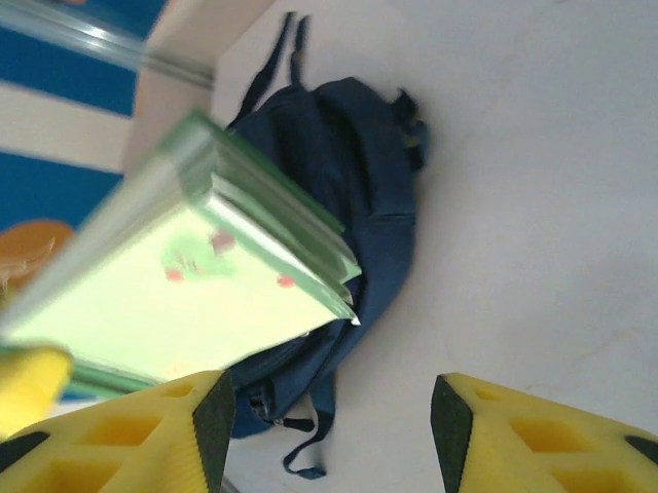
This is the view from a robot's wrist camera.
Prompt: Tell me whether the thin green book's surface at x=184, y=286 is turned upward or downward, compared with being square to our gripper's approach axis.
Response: Downward.

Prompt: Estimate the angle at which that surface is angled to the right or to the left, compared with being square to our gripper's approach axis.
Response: 4 degrees to the right.

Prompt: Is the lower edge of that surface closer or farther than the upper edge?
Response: Farther.

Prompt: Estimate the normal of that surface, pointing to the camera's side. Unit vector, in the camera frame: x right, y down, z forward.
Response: [0.05, 0.73, -0.69]

